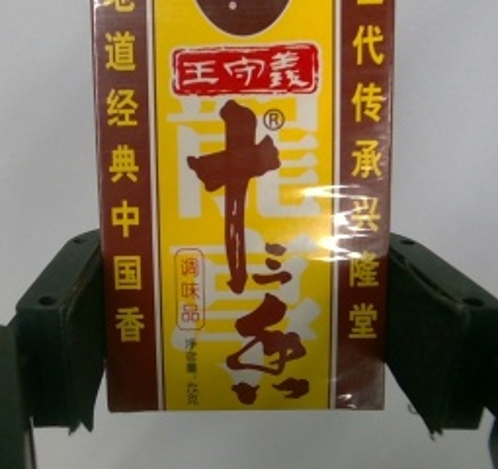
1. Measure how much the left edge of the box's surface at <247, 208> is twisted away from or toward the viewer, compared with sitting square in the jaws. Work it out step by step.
Normal (right, down, forward): x=0.10, y=0.14, z=-0.99
Line between the fingertips: x=0.99, y=0.01, z=0.13
Result: 2 degrees away
